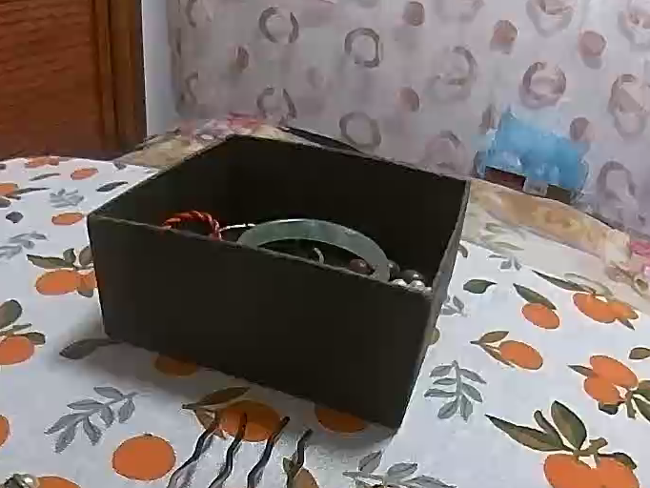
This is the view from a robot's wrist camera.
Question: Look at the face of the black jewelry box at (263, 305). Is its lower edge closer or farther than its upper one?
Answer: Farther

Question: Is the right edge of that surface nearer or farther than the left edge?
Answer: Nearer

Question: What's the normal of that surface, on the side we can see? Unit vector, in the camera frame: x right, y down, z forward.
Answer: [-0.31, 0.40, -0.86]

